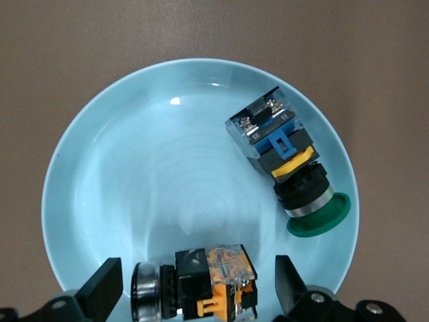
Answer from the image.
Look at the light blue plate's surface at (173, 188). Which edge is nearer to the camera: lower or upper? The upper edge.
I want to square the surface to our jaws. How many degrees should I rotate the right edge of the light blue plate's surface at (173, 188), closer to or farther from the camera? Turn it closer to the camera by 1°.
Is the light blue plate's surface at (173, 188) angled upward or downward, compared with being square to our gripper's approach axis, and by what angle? Downward by 2°.
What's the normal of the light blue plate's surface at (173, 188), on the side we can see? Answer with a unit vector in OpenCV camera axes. (0.01, 0.12, -0.99)
